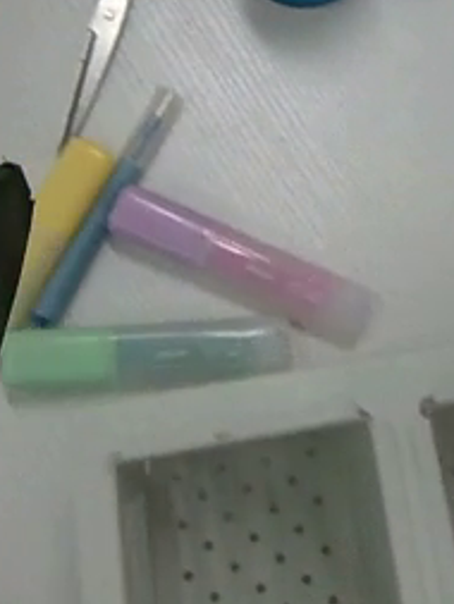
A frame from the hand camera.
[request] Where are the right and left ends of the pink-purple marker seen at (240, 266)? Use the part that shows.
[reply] (367, 326) and (114, 207)
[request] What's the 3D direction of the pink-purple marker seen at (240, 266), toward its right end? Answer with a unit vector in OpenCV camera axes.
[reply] x=0.91, y=0.42, z=0.01
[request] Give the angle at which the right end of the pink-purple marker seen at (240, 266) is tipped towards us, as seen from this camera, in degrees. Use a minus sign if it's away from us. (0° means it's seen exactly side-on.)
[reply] 0
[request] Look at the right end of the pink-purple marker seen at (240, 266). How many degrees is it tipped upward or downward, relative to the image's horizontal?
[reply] 25° down
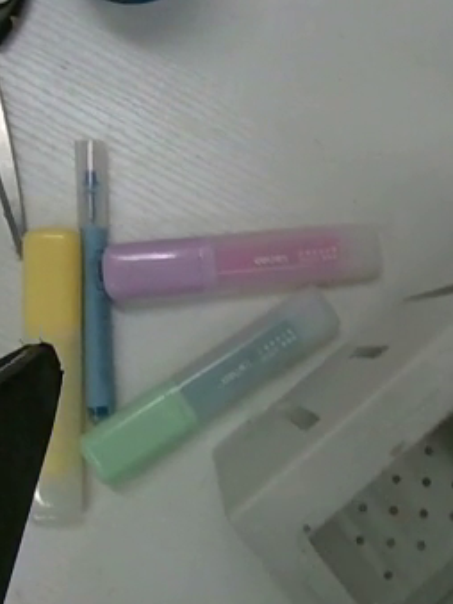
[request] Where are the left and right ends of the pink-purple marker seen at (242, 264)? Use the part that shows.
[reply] (103, 278) and (380, 251)
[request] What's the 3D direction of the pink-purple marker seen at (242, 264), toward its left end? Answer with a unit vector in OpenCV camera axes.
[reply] x=-0.99, y=0.10, z=-0.10
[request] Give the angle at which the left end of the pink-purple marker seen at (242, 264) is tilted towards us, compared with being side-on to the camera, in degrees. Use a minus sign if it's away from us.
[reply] 8
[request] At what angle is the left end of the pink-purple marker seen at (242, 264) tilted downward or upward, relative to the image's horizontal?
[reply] 6° down
